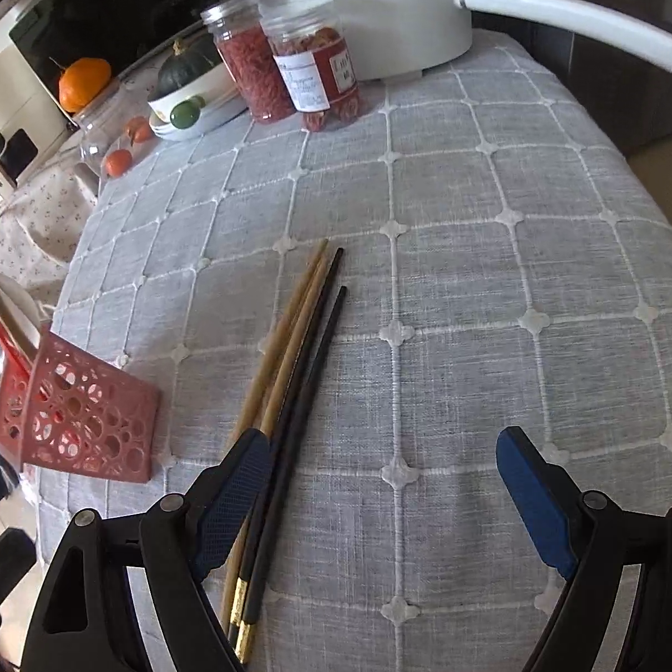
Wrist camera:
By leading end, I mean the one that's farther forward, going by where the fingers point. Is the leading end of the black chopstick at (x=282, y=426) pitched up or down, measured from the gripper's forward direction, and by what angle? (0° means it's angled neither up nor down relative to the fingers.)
55 deg up

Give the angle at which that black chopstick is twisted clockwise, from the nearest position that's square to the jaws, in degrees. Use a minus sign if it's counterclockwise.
16

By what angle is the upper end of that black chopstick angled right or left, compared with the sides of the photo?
16 deg right

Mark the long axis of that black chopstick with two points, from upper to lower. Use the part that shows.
(x=341, y=247) and (x=239, y=606)

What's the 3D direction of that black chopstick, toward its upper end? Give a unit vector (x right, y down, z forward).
(0.28, -0.91, 0.31)

